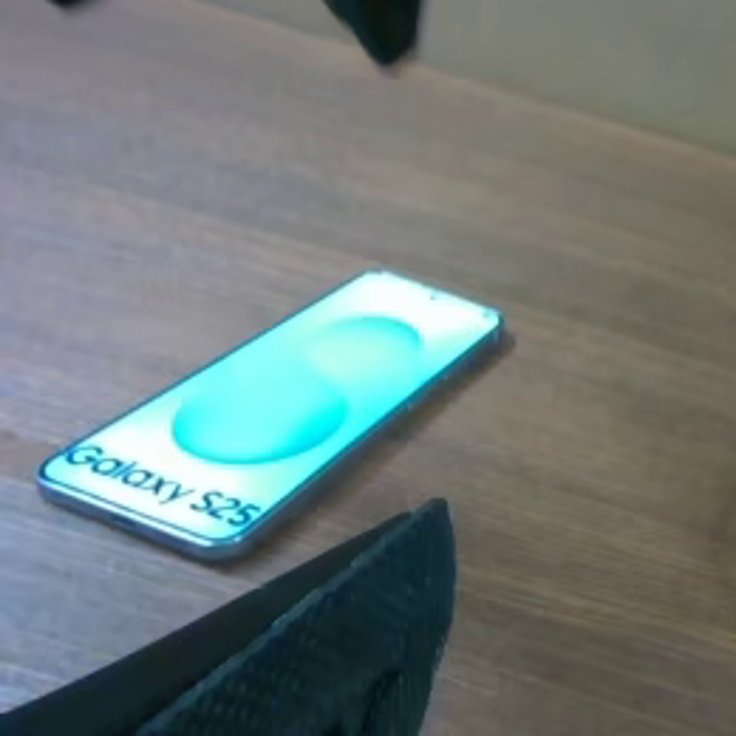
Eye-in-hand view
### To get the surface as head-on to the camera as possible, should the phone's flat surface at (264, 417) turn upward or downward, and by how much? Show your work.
Normal (right, down, forward): [-0.02, -0.80, -0.60]
Result: turn it 51° downward

